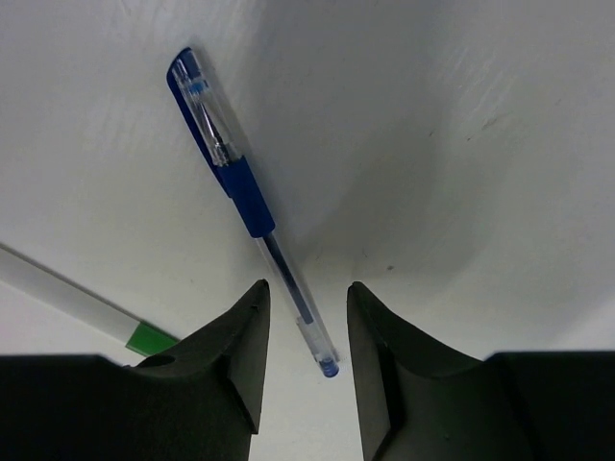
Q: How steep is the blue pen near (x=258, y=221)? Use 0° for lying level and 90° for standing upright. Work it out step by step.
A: Ends: upper (x=172, y=54); lower (x=338, y=373)
Axis, lower to upper (right, down, forward): x=-0.36, y=-0.80, z=-0.49
Up: x=-0.10, y=0.51, z=-0.85
Result: 3 deg.
